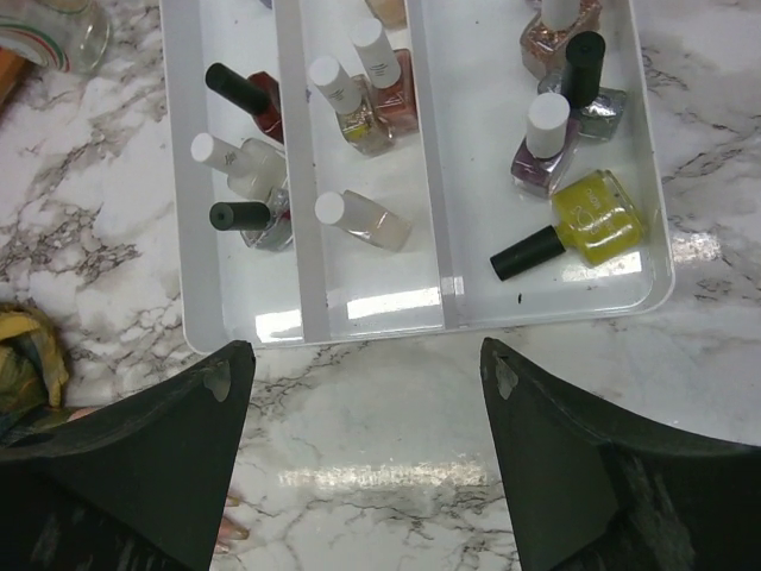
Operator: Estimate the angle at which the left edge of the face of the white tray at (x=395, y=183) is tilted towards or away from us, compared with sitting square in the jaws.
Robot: 20° away
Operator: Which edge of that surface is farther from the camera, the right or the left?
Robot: Left
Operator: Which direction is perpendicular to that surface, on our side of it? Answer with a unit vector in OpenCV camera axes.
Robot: [-0.35, -0.03, -0.93]
